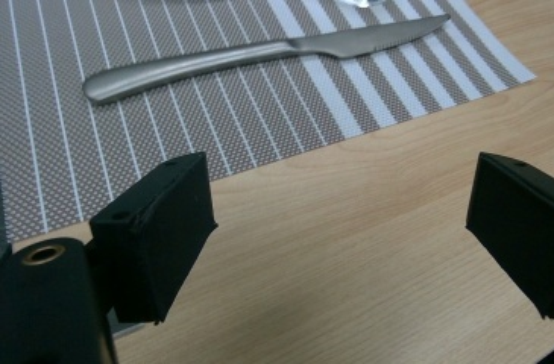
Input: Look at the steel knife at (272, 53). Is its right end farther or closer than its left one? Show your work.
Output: Ends: right (450, 26); left (79, 83)
Axis, left to right (right, down, forward): [0.95, -0.27, 0.18]
Result: Farther
